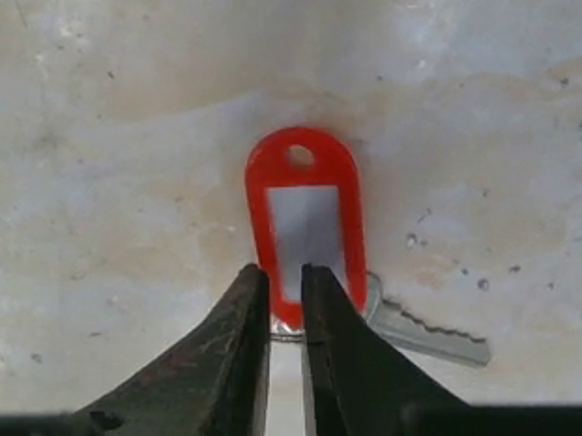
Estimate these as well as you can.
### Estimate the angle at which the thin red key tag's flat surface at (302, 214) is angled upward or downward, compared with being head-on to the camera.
down by 35°

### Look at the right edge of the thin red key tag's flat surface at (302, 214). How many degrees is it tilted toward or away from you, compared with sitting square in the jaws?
0°

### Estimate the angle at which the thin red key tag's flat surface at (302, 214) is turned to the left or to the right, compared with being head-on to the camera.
0°

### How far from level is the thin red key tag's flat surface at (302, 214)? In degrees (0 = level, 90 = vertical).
2°

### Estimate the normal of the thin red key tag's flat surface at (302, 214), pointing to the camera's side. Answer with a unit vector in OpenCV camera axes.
x=-0.01, y=0.58, z=-0.82

